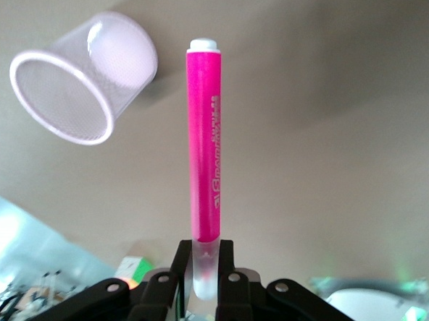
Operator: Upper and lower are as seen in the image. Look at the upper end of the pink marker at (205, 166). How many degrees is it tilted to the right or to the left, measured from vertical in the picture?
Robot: Left by 1 degree.
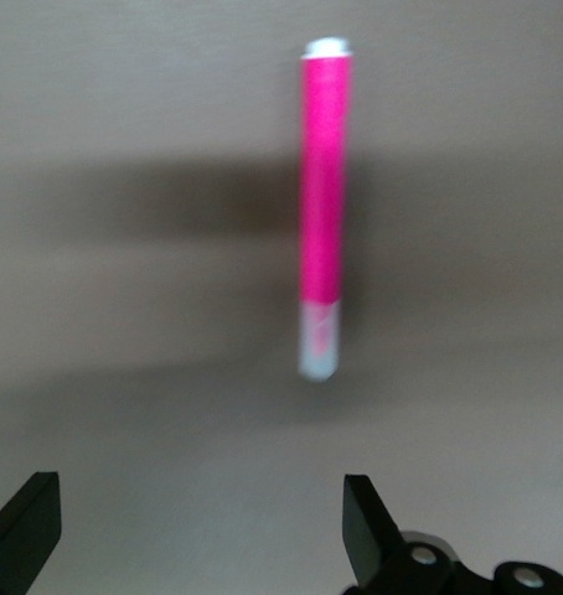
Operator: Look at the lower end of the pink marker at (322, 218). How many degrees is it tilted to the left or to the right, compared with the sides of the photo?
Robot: Left by 1 degree.
